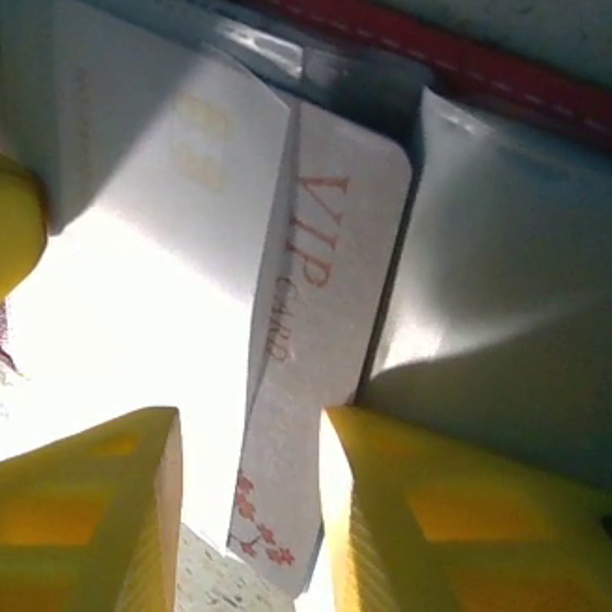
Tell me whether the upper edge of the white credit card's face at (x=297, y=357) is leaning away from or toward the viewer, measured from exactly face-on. toward the viewer
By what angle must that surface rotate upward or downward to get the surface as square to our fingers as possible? turn it 3° upward
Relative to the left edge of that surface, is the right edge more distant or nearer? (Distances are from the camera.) nearer
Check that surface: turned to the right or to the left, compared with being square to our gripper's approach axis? to the left
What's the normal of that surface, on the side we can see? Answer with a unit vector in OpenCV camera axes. x=-0.53, y=0.53, z=-0.66
